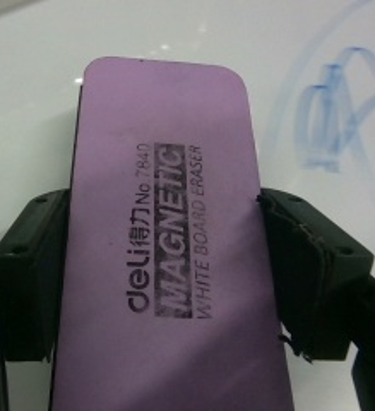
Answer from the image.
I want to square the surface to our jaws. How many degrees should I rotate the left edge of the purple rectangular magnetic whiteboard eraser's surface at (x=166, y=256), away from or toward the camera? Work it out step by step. Normal (right, down, forward): (0.22, -0.39, -0.89)
Line between the fingertips: (0.99, 0.00, 0.16)
Result: turn it away from the camera by 4°
